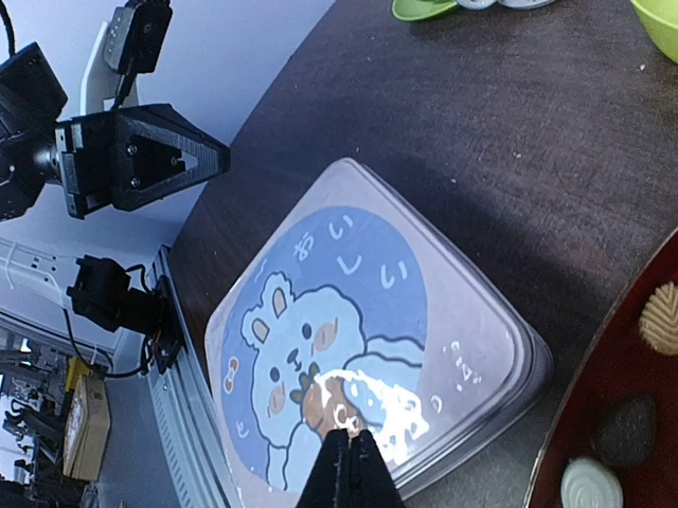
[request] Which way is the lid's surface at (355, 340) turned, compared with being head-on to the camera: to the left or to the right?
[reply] left
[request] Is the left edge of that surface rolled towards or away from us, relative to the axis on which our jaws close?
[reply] away
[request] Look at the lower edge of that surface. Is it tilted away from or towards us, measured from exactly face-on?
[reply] towards
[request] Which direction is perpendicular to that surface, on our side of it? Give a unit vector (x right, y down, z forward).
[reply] (-0.66, -0.38, -0.65)
